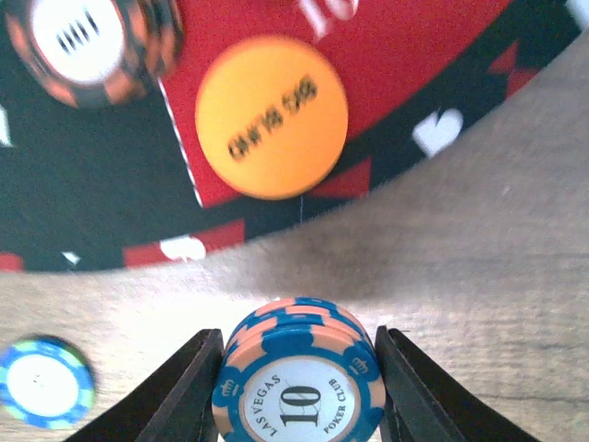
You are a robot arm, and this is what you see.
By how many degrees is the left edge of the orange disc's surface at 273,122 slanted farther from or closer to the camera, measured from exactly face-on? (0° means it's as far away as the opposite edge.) farther by 6°
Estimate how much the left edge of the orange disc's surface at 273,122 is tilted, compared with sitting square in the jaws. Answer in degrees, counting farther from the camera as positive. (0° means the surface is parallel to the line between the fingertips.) 2
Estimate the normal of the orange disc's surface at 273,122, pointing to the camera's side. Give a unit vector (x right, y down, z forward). x=-0.04, y=0.20, z=-0.98
